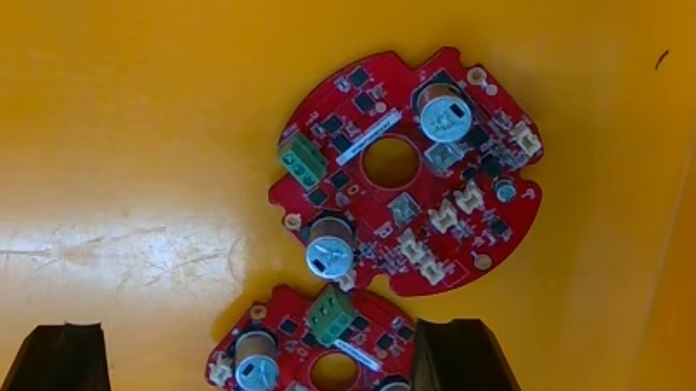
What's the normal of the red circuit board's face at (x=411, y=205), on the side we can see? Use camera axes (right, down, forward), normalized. [-0.03, 0.44, -0.90]
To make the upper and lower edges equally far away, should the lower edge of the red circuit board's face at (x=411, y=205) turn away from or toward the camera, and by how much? turn it 27 deg toward the camera
